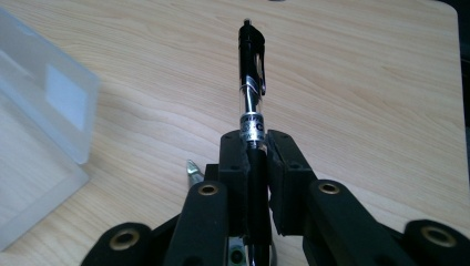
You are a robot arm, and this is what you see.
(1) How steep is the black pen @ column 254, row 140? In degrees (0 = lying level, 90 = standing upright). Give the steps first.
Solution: Ends: upper column 248, row 19; lower column 260, row 265
Axis, lower to upper (right, down, forward): (-0.01, -0.92, 0.40)
Up: (0.01, -0.57, -0.82)
Result: 11 degrees
